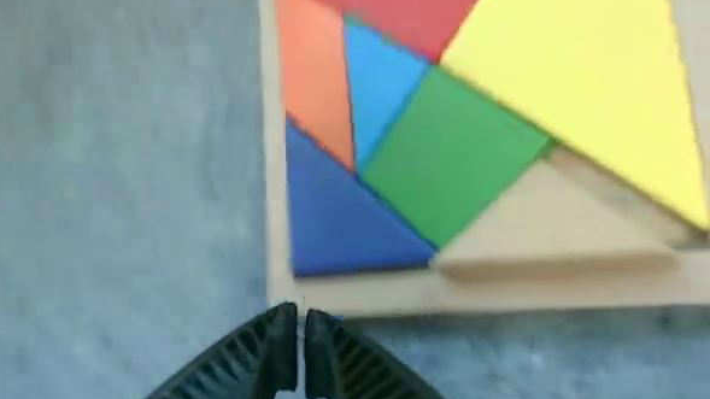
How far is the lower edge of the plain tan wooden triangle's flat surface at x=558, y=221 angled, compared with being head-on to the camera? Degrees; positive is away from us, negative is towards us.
-4
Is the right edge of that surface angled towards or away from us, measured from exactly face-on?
towards
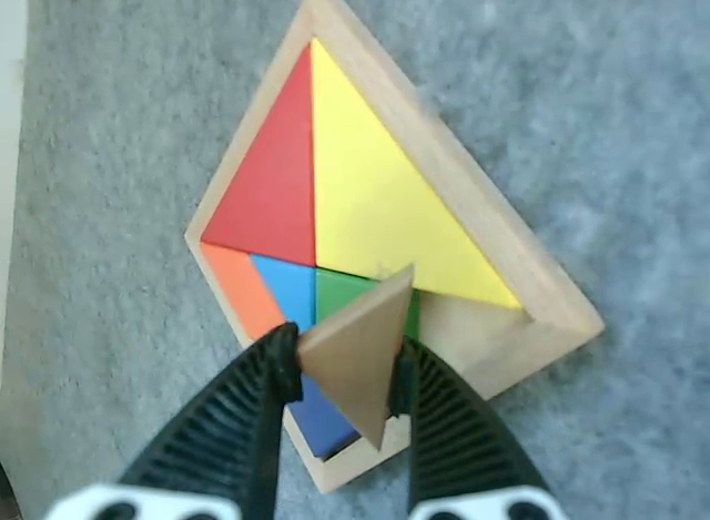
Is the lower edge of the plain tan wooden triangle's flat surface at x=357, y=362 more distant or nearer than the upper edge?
more distant
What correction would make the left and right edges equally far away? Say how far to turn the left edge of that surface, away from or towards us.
turn it towards us by 3°
